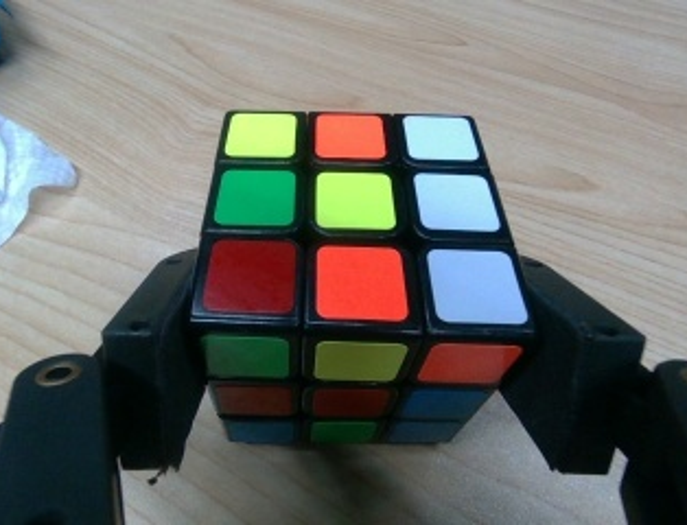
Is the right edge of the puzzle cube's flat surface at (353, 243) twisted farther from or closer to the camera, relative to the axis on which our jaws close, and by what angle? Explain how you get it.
Normal (right, down, forward): (0.10, -0.57, -0.81)
Line between the fingertips: (1.00, 0.01, 0.10)
Result: 1 degree farther.

